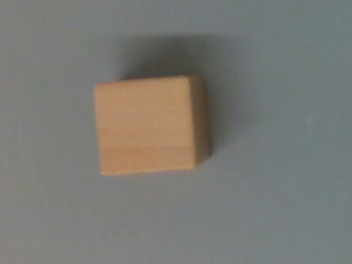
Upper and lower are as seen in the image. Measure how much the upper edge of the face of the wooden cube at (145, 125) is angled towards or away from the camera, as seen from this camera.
Towards the camera by 4°.
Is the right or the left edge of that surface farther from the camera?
The left edge.
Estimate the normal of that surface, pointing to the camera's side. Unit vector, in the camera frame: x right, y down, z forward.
(-0.21, 0.08, -0.97)
